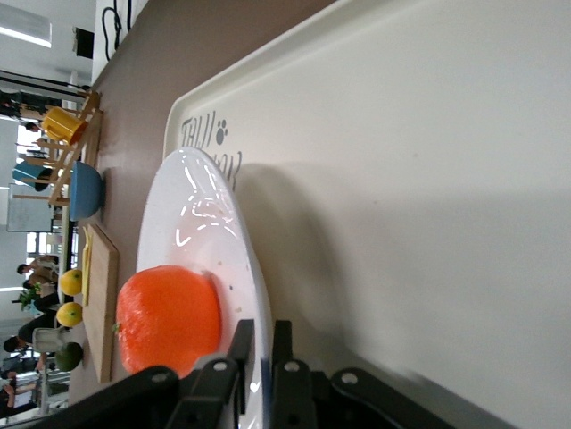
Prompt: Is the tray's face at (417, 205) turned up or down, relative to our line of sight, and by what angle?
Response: up by 5 degrees

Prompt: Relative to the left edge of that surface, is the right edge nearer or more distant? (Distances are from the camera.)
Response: nearer

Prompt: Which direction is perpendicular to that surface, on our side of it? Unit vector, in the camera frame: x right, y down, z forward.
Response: (-0.81, -0.06, -0.58)

